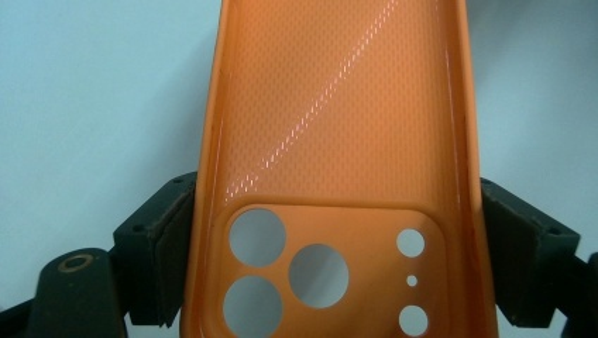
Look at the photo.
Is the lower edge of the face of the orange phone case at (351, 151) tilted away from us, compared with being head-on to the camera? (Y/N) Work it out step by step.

Normal (right, down, forward): x=-0.02, y=-0.22, z=-0.98
Result: N

